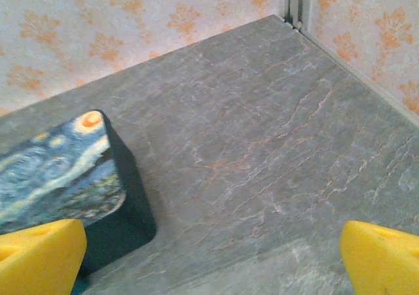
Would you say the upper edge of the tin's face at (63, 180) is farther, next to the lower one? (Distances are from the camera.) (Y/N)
Y
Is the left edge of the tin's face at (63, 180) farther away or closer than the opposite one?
farther away
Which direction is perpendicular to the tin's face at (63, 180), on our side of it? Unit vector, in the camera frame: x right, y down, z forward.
[-0.20, -0.58, -0.79]
